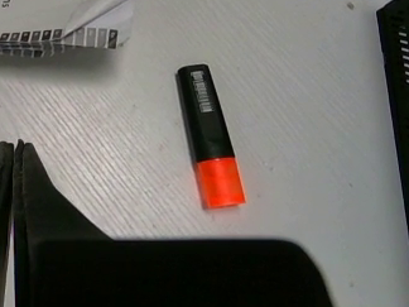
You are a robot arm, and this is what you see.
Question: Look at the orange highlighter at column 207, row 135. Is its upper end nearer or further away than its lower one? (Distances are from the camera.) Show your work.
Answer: Ends: upper column 191, row 65; lower column 224, row 206
Axis, lower to upper (right, down, forward): (-0.20, -0.96, 0.18)
Result: further away

